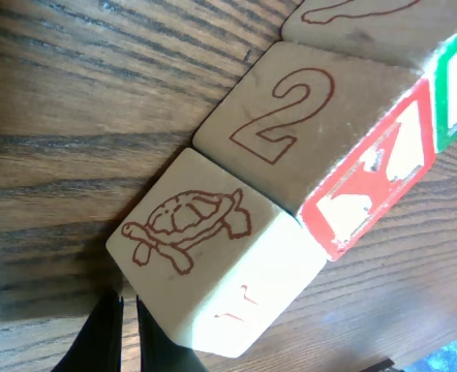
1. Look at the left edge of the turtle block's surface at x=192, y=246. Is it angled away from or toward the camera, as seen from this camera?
away
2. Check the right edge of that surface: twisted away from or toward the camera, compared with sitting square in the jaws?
toward
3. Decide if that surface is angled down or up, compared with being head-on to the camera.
up
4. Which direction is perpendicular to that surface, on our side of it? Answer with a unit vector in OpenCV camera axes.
x=-0.37, y=-0.40, z=-0.84
